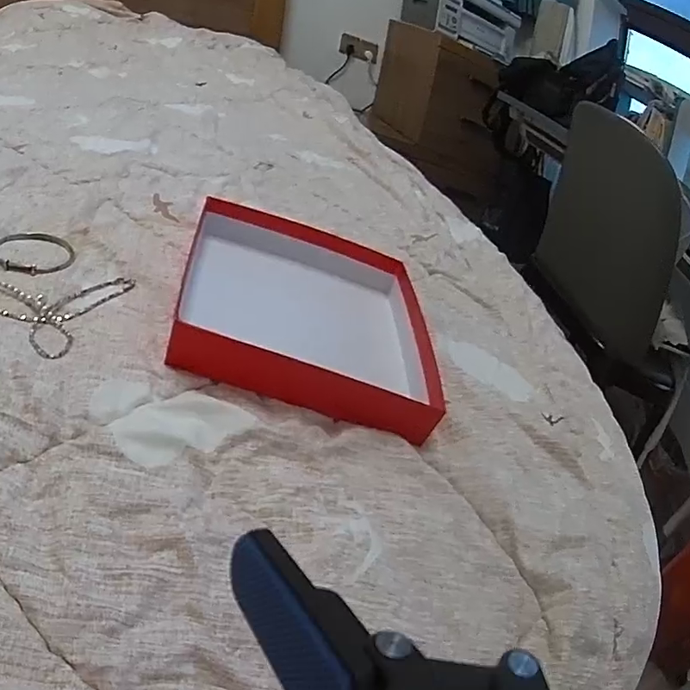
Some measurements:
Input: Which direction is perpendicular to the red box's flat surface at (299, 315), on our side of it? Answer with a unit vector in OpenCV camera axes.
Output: [0.39, -0.73, -0.56]
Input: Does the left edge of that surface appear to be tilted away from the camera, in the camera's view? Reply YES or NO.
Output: NO
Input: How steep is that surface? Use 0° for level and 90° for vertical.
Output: 2°.
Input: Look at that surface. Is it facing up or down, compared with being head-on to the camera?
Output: Up.
